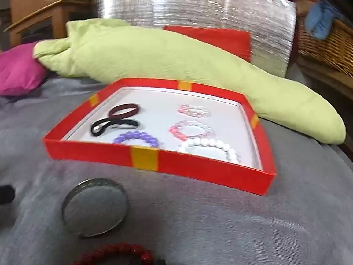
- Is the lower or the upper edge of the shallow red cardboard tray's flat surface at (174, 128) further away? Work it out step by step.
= Normal (right, down, forward): [0.08, -0.87, -0.49]
Result: upper
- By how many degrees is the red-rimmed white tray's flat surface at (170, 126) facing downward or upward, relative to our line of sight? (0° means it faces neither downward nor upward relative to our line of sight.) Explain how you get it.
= Normal (right, down, forward): [0.08, -0.87, -0.49]
Result: up by 63°
